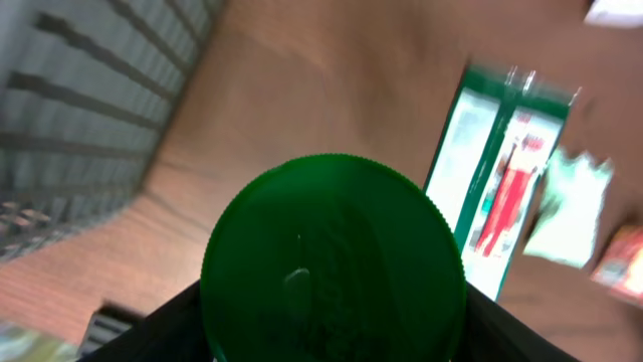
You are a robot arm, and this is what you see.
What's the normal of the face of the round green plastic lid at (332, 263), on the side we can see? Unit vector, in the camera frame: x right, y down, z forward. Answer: x=-0.01, y=-0.25, z=-0.97
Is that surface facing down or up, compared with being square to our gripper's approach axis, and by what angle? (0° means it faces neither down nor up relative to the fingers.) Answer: 41 deg up
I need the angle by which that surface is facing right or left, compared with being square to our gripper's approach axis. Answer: 1 deg left
